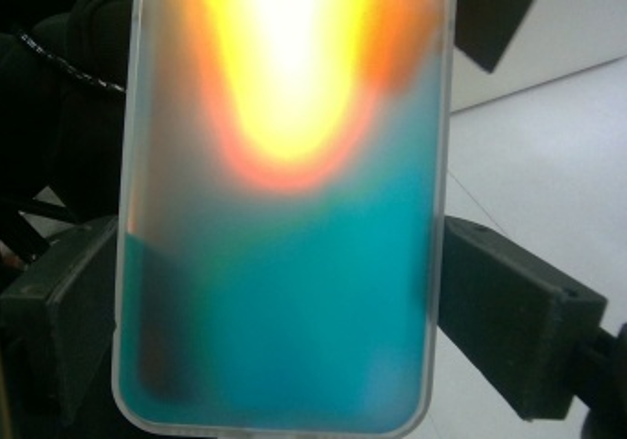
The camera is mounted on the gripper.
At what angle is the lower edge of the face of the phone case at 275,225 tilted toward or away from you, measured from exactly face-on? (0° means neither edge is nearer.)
Toward by 1 deg.
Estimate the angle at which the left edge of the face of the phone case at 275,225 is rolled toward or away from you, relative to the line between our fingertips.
Away by 3 deg.
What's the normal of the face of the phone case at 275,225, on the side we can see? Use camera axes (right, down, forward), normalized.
(0.14, -0.03, -0.99)
